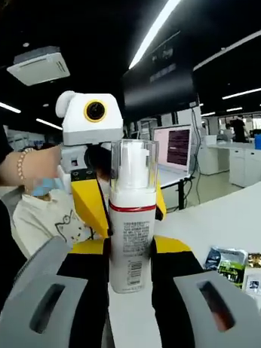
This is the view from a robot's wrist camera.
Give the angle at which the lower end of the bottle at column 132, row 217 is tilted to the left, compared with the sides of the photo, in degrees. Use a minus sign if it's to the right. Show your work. Ends: lower column 129, row 293; upper column 134, row 140
Result: 2
